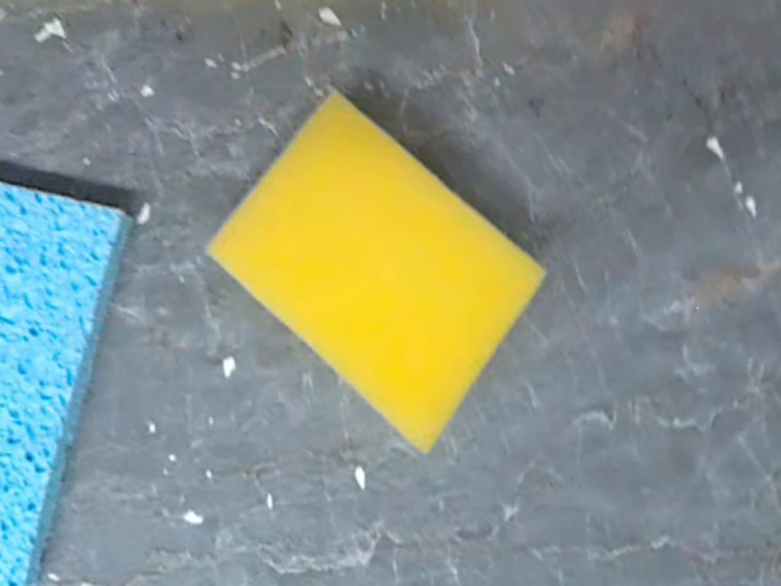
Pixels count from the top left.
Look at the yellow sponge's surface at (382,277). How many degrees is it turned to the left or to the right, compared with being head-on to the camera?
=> Right by 2 deg.
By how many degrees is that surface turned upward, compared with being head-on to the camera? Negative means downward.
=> 6
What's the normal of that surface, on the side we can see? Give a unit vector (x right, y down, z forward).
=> x=0.04, y=-0.09, z=-0.99
